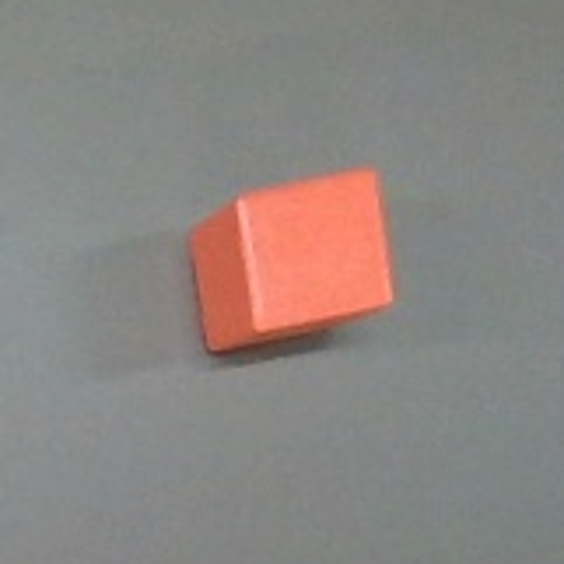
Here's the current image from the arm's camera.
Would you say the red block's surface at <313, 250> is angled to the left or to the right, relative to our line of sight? Right.
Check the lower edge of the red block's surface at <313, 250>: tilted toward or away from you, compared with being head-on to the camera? Toward.
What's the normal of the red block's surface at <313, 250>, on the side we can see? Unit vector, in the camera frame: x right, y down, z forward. [0.33, -0.14, -0.93]
